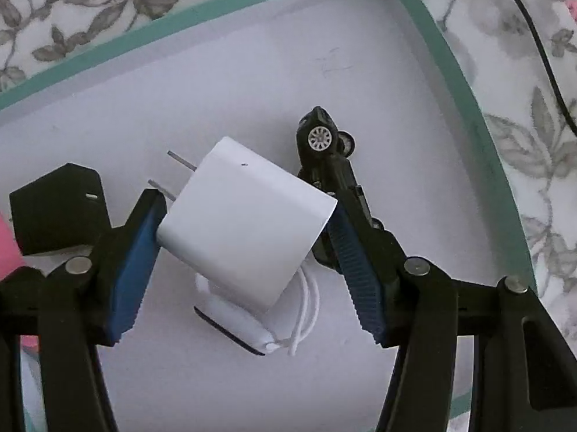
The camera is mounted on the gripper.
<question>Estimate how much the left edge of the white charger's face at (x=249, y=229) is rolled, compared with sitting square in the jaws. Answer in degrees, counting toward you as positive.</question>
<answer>-6</answer>
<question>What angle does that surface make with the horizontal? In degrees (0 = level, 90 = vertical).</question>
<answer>4°.</answer>
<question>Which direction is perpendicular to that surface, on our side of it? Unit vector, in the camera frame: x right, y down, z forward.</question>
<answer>(0.02, -0.05, -1.00)</answer>
